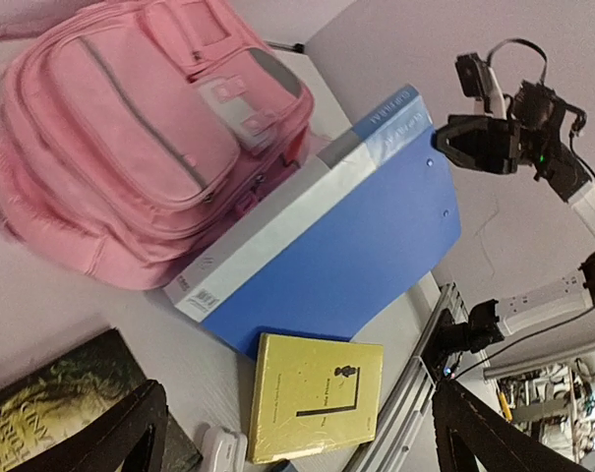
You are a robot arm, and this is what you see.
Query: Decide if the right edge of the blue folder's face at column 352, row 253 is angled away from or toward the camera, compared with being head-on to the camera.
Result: Away
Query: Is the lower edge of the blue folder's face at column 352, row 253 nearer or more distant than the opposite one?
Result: More distant
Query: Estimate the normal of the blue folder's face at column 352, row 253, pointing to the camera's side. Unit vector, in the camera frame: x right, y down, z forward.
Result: x=0.42, y=0.45, z=-0.79
